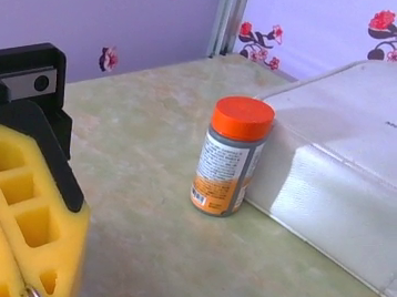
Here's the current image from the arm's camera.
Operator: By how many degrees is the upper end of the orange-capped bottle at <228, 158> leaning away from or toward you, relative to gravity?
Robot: 2 deg away from me
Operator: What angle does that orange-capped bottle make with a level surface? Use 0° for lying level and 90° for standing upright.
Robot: 88 deg
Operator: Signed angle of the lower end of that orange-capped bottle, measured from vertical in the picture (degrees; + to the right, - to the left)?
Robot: -17
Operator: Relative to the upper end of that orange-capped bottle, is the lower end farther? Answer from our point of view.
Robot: yes
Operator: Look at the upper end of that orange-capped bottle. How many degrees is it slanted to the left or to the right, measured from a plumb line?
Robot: 1 deg to the left
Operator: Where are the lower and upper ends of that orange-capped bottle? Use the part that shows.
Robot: <210, 214> and <246, 97>
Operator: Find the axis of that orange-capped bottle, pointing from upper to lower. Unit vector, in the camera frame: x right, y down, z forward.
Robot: [-0.18, 0.86, 0.48]
